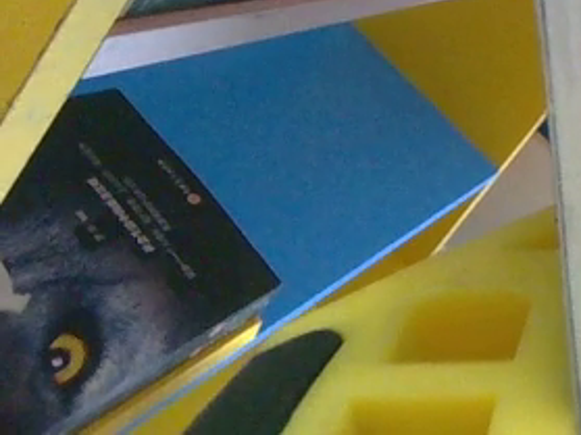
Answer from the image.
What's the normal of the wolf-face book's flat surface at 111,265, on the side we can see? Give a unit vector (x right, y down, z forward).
(0.44, -0.59, -0.67)
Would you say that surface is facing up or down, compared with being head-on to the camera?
up
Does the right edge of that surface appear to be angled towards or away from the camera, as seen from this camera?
away from the camera
